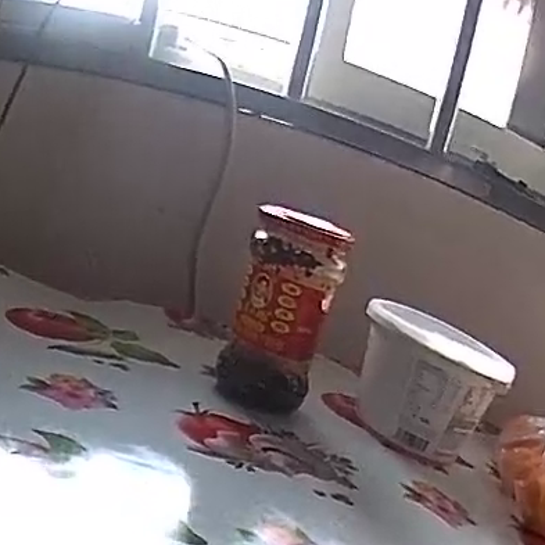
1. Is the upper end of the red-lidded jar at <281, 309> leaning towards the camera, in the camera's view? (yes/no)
Yes
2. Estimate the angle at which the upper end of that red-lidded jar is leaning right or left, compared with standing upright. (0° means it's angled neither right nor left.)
0 deg
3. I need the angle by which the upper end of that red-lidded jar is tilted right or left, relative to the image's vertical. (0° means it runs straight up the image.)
Right by 16 deg
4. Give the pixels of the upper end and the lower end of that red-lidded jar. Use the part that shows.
<308, 213> and <253, 406>
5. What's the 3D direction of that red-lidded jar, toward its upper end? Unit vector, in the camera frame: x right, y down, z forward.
(0.29, -0.94, -0.17)
